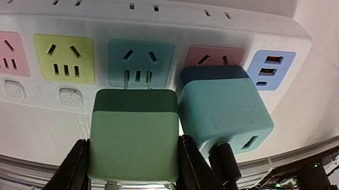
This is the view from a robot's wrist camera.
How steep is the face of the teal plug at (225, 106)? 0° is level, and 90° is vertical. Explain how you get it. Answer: Normal (right, down, forward): x=0.13, y=-0.58, z=-0.81
Up: x=0.11, y=0.74, z=-0.67
Result: 83 degrees.
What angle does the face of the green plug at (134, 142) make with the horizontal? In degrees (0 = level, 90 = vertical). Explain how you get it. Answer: Normal (right, down, forward): x=0.09, y=-0.43, z=-0.90
Up: x=0.11, y=0.74, z=-0.67
Result: 73 degrees.
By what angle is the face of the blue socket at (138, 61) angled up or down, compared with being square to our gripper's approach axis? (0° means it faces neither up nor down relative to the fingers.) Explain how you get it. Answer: Normal (right, down, forward): x=0.11, y=0.73, z=-0.67
Fingers: x=-0.15, y=-0.65, z=0.74
Result: 6 degrees down.
